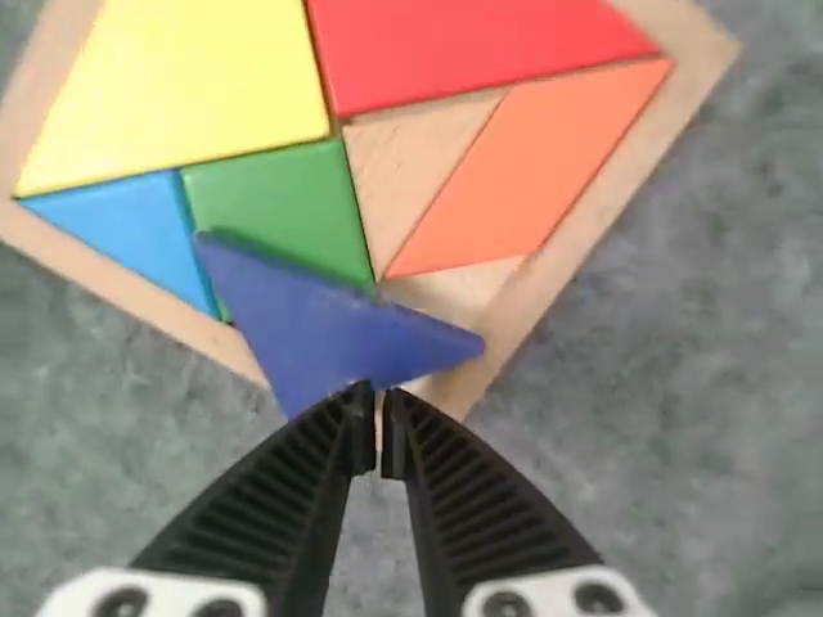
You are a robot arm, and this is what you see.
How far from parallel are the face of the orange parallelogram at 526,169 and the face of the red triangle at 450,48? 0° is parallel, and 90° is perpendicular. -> 3 degrees
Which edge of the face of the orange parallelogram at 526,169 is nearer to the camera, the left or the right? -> the left edge
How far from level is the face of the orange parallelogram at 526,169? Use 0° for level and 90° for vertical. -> 2 degrees
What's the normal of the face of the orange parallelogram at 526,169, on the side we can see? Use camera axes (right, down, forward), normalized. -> x=0.07, y=0.33, z=-0.94
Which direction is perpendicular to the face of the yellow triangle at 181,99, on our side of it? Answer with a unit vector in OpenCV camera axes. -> x=0.02, y=0.31, z=-0.95
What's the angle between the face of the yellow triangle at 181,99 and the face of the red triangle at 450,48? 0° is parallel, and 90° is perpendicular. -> 3 degrees
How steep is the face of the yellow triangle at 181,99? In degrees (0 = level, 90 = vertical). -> 2 degrees
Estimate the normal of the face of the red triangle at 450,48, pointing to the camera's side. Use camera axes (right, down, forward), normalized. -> x=0.05, y=0.27, z=-0.96
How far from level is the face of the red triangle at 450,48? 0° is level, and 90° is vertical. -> 1 degree
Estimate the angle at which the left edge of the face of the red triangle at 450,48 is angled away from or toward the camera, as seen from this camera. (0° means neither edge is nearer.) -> toward the camera by 7 degrees
